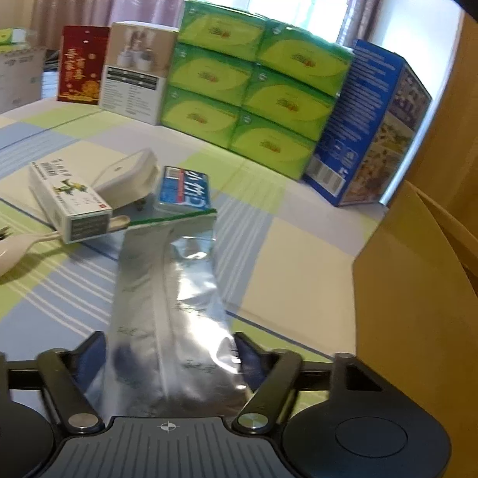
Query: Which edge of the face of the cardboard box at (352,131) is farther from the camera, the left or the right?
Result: The left edge.
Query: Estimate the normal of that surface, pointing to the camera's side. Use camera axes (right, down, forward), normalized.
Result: [-0.71, 0.18, -0.68]
